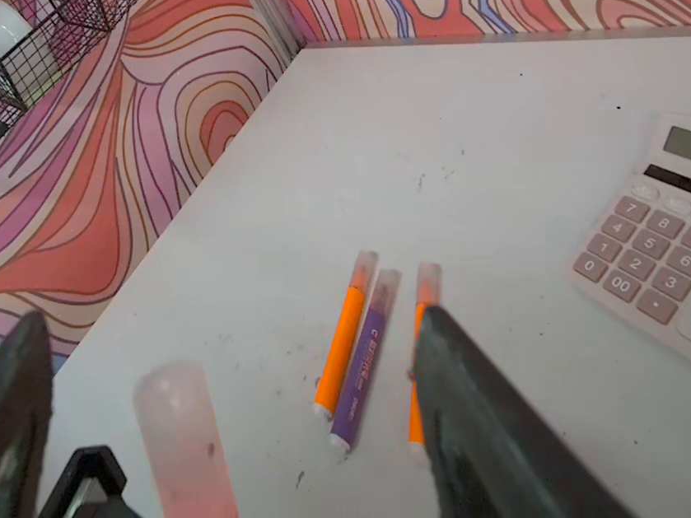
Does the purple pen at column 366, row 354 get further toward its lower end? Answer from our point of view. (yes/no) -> No.
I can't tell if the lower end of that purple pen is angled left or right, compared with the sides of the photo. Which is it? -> Left.
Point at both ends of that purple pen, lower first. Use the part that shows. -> column 338, row 449 and column 391, row 268
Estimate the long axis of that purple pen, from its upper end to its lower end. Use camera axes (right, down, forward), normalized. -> (-0.34, 0.78, -0.53)
